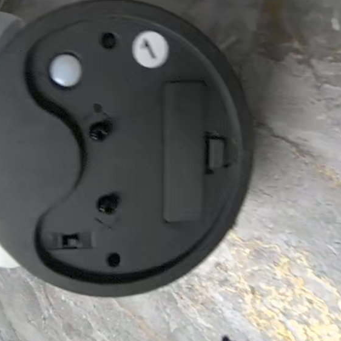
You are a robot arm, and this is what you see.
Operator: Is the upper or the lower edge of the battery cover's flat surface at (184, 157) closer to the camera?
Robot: upper
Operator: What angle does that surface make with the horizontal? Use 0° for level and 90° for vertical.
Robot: 38 degrees
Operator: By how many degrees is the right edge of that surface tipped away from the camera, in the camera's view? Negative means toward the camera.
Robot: 3
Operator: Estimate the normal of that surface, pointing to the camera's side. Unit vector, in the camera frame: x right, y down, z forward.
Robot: [0.01, 0.18, -0.98]
